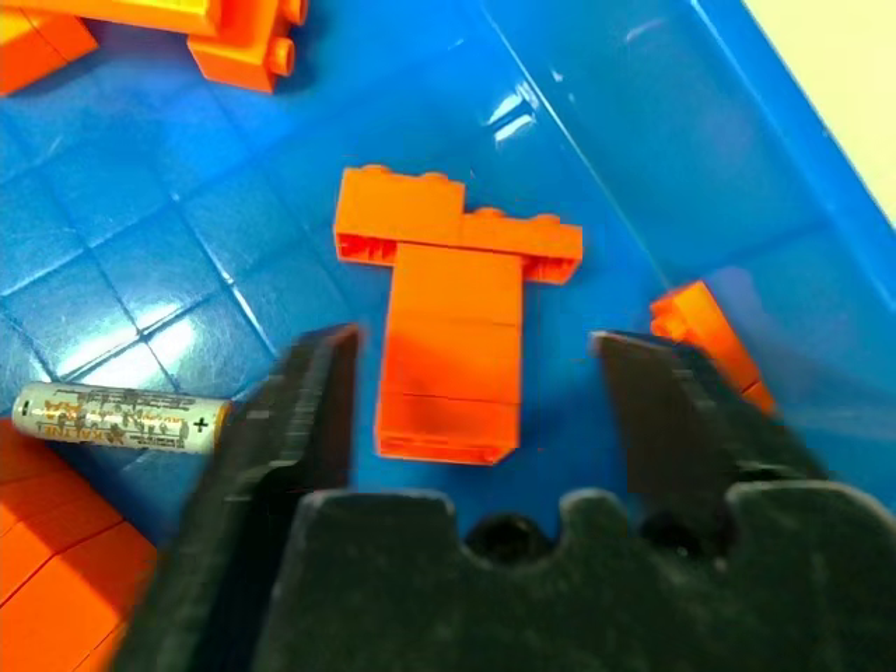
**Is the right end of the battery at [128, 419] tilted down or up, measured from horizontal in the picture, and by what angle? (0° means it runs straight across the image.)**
Down by 7°

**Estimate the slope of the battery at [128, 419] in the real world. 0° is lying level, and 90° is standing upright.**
2°

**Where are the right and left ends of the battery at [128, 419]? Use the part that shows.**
[226, 431] and [14, 405]

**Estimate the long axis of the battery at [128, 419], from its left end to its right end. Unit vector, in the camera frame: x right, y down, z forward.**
x=0.98, y=0.14, z=0.13

